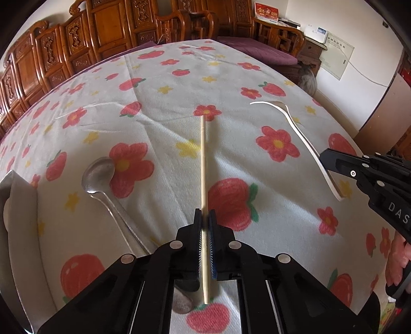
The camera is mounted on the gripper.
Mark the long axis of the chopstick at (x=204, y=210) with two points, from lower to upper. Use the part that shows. (x=206, y=304) and (x=202, y=115)
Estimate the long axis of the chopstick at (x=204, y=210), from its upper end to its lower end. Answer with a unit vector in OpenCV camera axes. (0.02, 0.86, -0.51)
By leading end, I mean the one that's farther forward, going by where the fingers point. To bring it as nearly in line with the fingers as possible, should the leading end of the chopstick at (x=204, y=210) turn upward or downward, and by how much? turn it downward by 46 degrees
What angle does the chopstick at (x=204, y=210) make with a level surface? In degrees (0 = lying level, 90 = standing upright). 1 degree
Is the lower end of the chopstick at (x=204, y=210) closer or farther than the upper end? closer
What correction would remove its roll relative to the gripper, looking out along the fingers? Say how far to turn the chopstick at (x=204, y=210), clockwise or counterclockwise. turn it clockwise by 2 degrees
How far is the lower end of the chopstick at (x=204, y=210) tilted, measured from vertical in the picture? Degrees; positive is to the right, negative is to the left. 1
